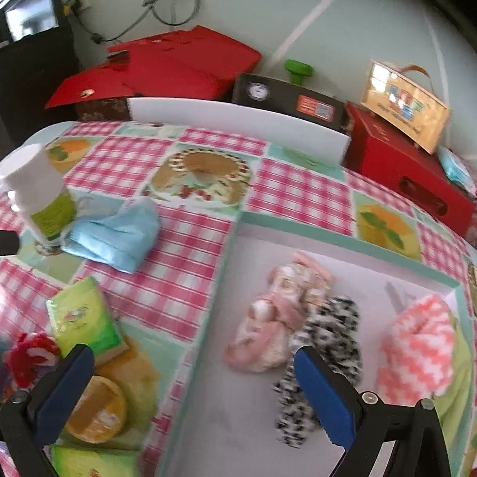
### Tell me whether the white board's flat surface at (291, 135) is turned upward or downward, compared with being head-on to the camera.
Downward.

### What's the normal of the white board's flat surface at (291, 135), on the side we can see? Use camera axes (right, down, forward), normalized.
[-0.23, 0.59, -0.77]

